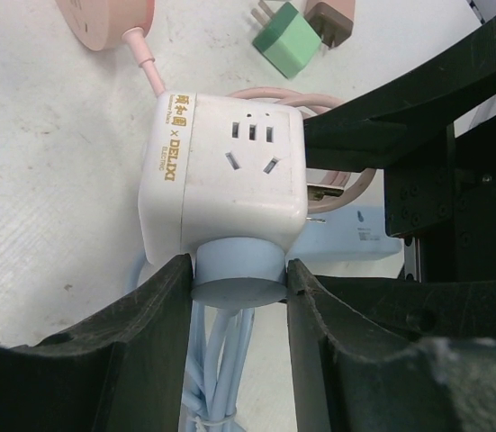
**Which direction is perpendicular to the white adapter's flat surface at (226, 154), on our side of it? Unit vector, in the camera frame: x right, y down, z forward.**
x=0.14, y=-0.46, z=-0.88

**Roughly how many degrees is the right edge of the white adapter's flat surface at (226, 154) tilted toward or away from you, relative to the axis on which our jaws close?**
Away by 9°

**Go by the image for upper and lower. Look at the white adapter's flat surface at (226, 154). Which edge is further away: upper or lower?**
Upper

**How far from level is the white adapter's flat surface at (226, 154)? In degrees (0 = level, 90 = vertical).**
27°

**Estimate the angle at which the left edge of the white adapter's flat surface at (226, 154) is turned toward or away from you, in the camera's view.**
Toward by 7°

